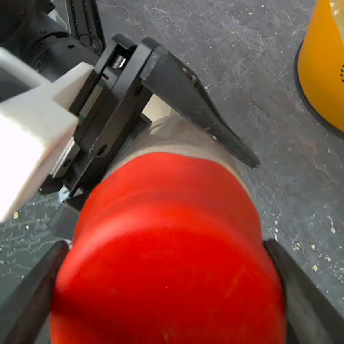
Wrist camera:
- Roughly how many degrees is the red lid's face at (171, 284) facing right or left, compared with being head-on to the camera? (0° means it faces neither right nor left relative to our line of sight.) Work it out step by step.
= Normal (right, down, forward): (0.02, 0.32, -0.95)
Result: 1 degree right
